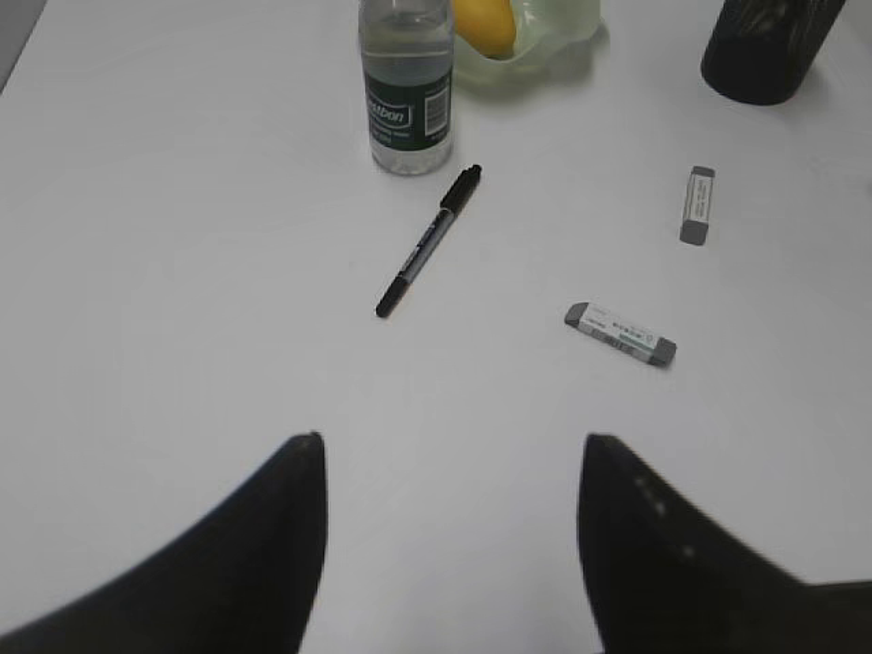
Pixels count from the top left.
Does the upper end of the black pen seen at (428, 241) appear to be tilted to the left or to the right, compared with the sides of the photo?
To the right
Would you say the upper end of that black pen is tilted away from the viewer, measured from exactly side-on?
Yep
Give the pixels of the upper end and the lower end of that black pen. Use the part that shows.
(478, 165) and (379, 316)
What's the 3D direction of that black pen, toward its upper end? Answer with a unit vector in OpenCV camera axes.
x=0.45, y=-0.76, z=0.47
